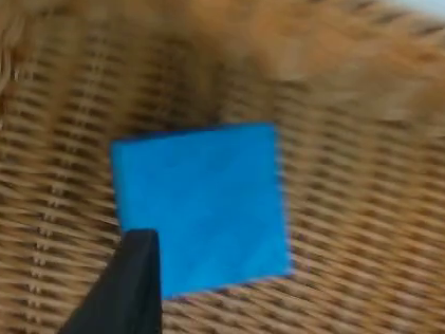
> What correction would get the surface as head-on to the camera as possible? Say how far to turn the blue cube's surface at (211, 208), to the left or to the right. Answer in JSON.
{"turn": "left", "degrees": 12}
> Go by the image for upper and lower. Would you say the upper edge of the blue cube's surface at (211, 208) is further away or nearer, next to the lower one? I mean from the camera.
nearer
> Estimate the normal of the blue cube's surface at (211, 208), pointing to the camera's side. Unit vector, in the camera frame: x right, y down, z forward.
(0.23, 0.12, -0.97)
